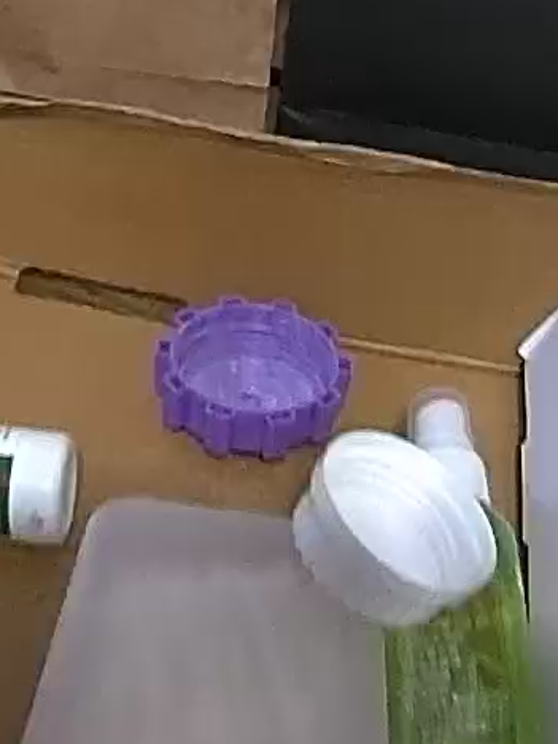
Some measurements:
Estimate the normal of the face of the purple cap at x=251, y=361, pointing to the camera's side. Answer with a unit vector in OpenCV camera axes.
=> (0.10, -0.73, -0.68)
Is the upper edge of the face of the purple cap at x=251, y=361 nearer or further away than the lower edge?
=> further away
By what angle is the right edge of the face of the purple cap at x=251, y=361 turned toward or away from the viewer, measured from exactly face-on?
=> 7° away
